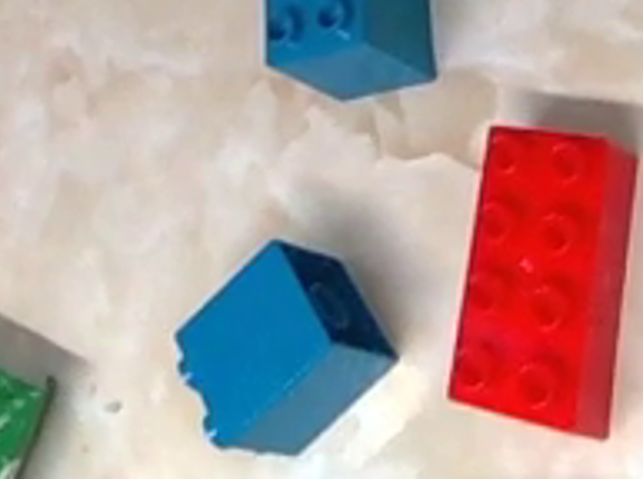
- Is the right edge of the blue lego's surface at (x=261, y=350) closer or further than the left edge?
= closer
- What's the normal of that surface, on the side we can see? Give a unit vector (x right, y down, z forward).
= (-0.54, -0.16, -0.82)
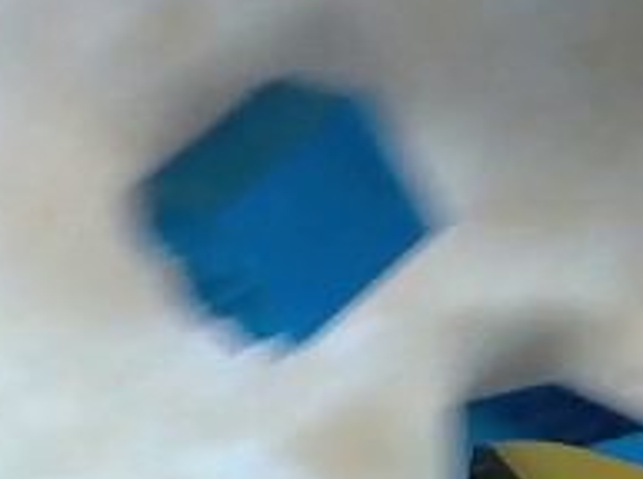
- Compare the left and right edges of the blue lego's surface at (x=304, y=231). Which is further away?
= the right edge
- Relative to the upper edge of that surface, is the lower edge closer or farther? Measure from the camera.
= farther
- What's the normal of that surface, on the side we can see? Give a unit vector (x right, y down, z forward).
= (0.51, 0.20, -0.83)
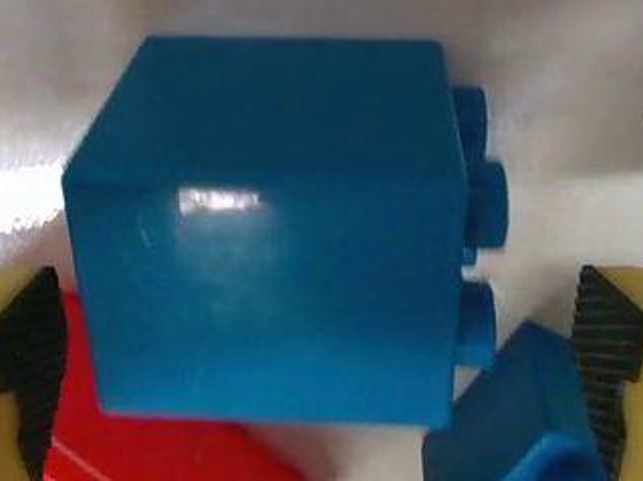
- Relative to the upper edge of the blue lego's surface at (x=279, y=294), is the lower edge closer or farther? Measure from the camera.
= farther
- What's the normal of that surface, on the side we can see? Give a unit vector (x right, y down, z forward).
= (-0.05, 0.60, -0.80)
